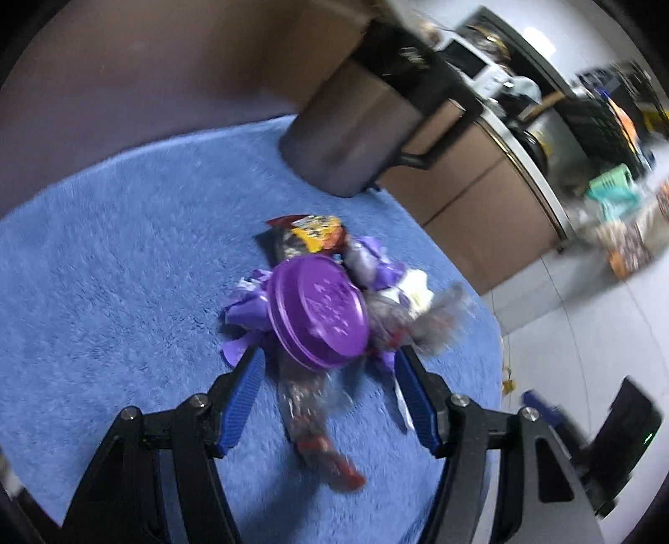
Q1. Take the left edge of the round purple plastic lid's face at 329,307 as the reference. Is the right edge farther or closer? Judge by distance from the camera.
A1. farther

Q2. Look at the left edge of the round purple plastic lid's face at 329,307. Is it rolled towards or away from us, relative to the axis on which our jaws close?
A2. towards

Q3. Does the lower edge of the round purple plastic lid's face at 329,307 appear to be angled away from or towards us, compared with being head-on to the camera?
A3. towards

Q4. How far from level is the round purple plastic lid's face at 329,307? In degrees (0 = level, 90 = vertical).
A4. 10 deg

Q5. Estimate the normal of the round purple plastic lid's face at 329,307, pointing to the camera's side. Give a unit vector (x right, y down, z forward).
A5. [0.69, -0.42, -0.59]

